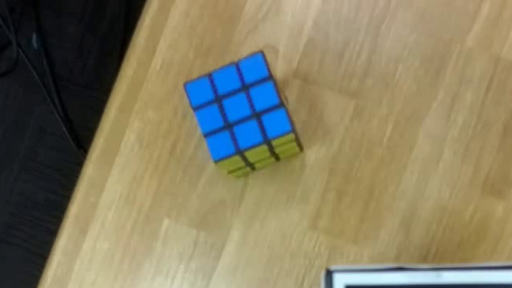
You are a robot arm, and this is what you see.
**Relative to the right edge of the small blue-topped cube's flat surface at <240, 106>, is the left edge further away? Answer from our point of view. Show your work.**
Normal (right, down, forward): [-0.19, -0.22, -0.96]
Result: yes

